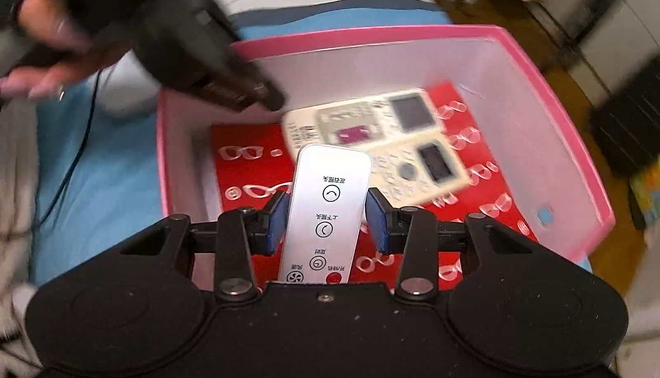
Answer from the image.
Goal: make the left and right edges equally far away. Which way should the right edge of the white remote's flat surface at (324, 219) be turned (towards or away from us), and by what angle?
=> Turn it towards us by 5°.
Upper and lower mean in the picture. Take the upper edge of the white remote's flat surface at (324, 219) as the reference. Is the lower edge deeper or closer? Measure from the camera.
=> Deeper.
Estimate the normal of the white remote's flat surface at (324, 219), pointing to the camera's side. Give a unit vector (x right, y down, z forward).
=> [0.11, 0.11, -0.99]
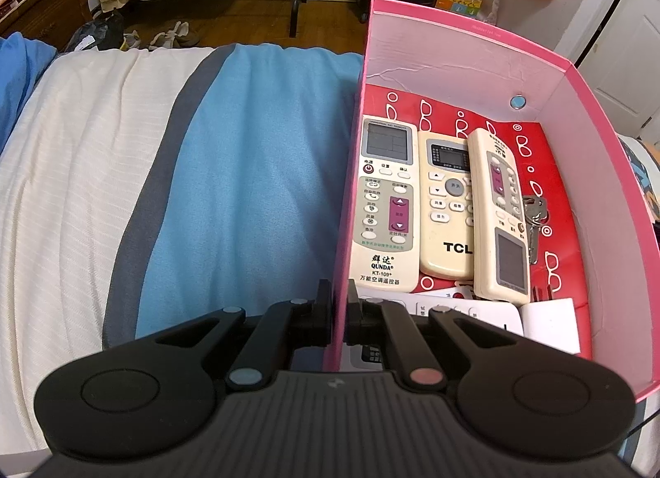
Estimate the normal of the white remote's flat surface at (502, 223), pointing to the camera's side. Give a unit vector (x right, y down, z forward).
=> [0.37, -0.31, -0.88]
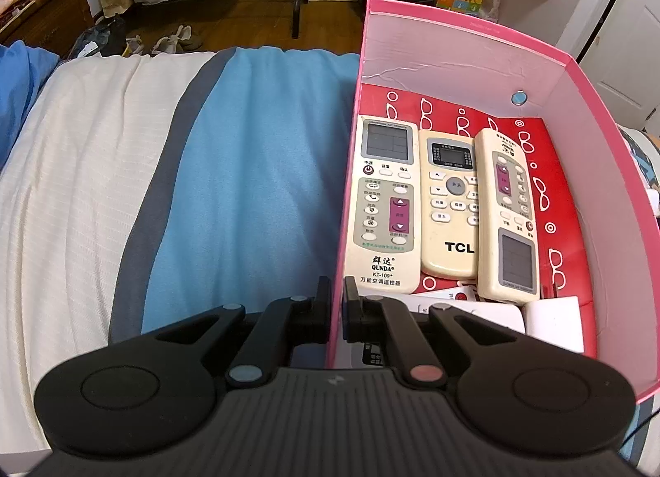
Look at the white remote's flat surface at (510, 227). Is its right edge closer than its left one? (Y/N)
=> N
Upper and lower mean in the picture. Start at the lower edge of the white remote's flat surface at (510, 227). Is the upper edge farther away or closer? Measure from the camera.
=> Farther away.
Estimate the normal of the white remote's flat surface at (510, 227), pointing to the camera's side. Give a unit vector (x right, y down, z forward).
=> [0.20, -0.33, -0.92]
